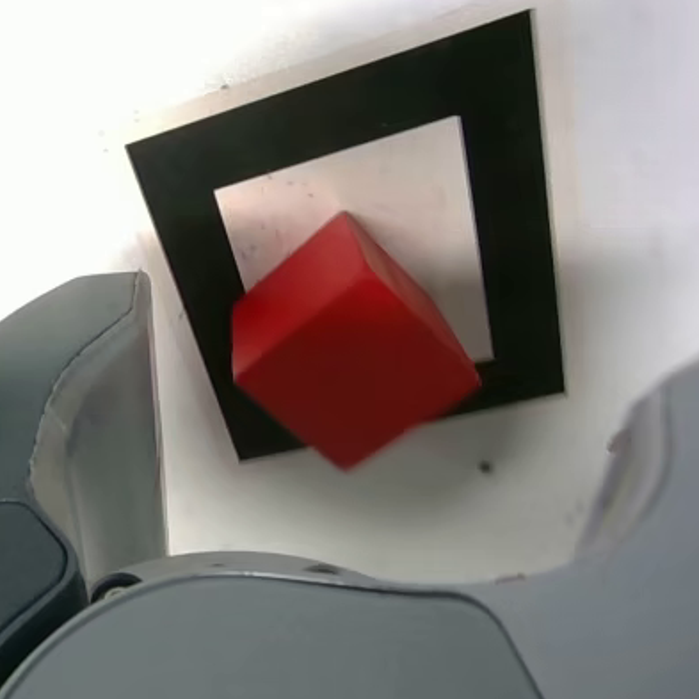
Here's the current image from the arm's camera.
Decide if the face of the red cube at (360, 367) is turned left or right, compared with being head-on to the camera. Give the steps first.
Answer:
Normal (right, down, forward): (0.17, 0.52, -0.84)
Result: right
